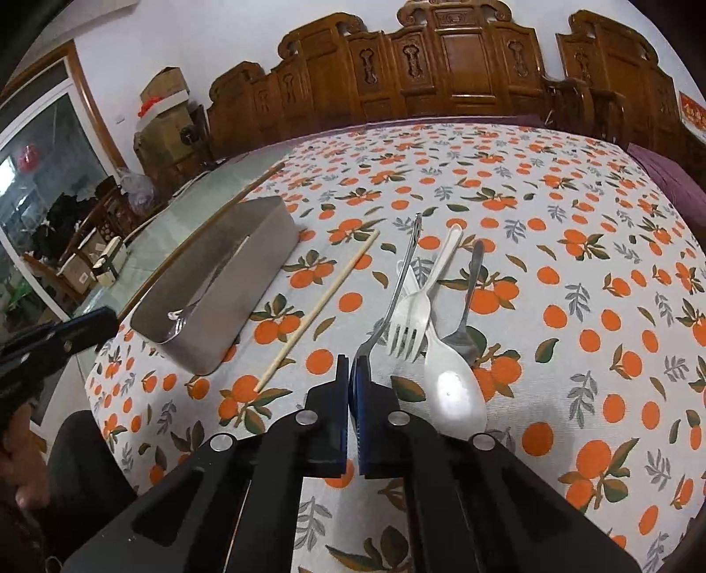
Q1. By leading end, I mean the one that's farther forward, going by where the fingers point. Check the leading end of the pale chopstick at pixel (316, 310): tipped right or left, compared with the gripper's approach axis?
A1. right

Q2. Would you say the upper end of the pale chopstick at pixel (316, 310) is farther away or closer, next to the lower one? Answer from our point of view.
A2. farther away

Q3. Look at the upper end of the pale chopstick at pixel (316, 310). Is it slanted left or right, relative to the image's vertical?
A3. right

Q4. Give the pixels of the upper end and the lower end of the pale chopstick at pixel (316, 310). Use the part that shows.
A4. (379, 230) and (255, 391)

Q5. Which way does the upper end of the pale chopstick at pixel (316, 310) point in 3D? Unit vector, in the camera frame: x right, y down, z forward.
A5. x=0.52, y=-0.71, z=0.47

